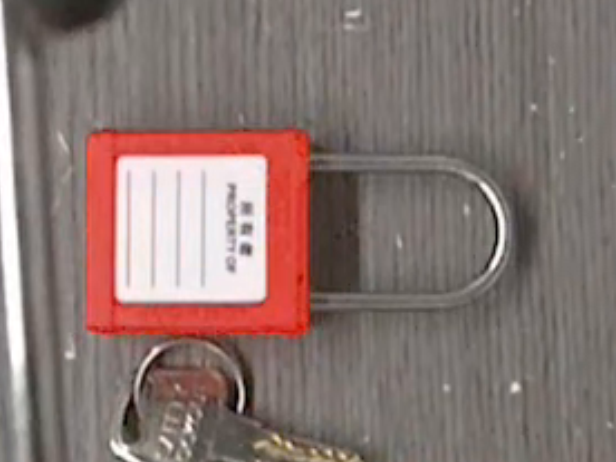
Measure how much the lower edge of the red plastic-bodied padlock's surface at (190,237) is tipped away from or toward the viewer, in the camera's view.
1 deg toward the viewer
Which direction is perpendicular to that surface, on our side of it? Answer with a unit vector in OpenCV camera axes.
[-0.03, -0.03, -1.00]
